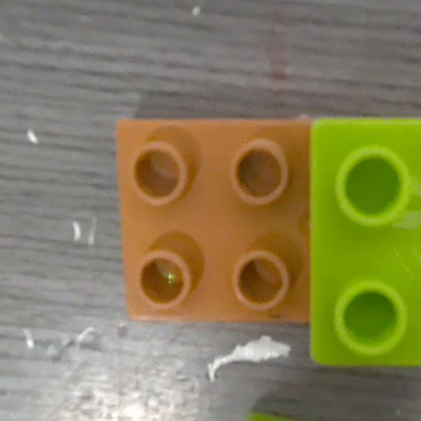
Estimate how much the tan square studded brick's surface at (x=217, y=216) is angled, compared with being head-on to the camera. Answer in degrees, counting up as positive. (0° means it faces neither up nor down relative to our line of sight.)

-6

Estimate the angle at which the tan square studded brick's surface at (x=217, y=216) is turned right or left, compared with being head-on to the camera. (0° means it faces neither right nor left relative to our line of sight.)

left by 11 degrees

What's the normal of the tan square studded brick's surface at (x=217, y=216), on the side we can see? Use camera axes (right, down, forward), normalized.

x=-0.21, y=0.09, z=-0.97

